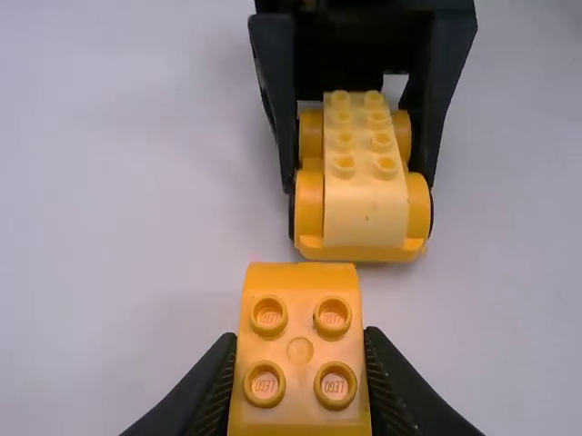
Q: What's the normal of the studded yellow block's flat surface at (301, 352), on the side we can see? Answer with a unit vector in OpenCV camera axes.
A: [-0.01, -0.58, -0.81]
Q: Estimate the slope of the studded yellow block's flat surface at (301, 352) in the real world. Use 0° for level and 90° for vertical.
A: 4 degrees
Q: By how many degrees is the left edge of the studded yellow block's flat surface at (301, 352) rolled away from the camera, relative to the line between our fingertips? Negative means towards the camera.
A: -1
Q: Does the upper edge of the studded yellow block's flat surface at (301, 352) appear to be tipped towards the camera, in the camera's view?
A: nope
